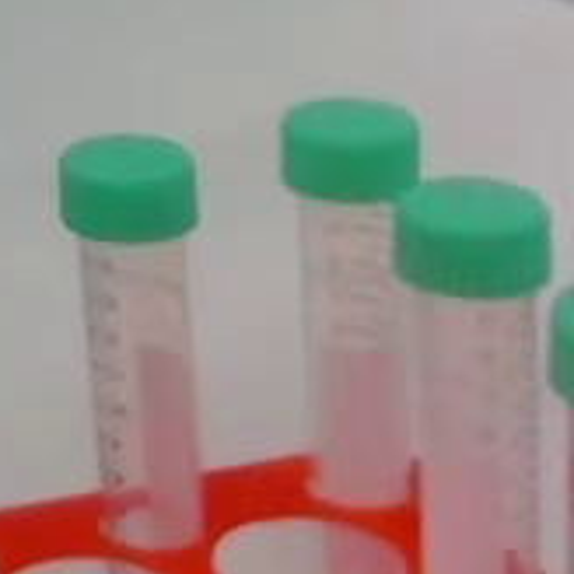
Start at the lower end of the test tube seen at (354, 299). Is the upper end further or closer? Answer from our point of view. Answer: closer
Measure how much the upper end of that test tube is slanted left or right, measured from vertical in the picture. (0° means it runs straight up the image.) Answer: 4 deg left
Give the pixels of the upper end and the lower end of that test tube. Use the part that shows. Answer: (340, 99) and (368, 507)
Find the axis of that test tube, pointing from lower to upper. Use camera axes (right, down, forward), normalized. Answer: x=-0.03, y=-0.82, z=-0.57
